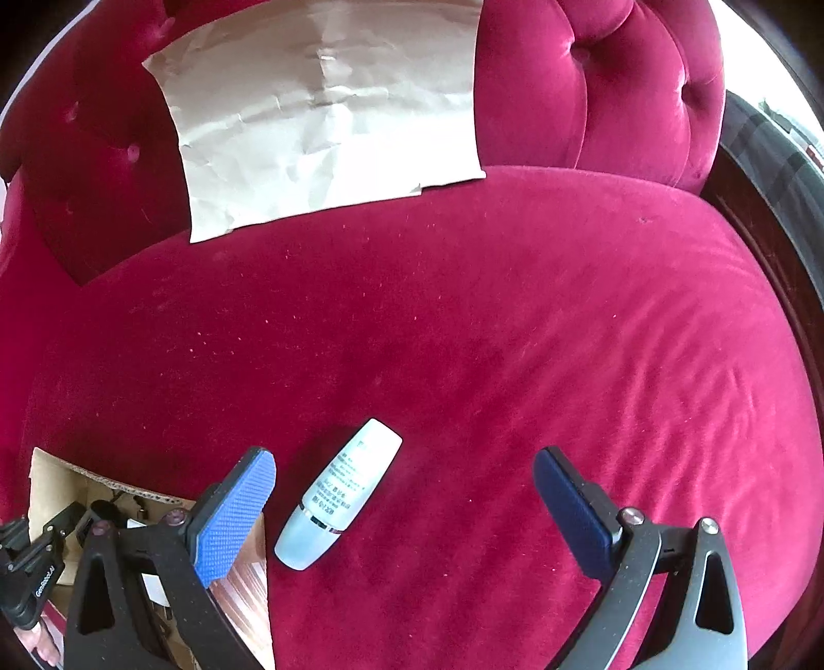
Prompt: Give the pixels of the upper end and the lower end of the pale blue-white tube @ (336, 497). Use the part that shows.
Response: (386, 426) and (285, 565)

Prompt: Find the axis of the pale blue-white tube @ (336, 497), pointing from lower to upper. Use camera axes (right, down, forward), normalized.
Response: (0.55, -0.75, 0.36)

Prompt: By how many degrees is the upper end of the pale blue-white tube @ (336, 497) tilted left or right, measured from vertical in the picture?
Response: Right by 36 deg.

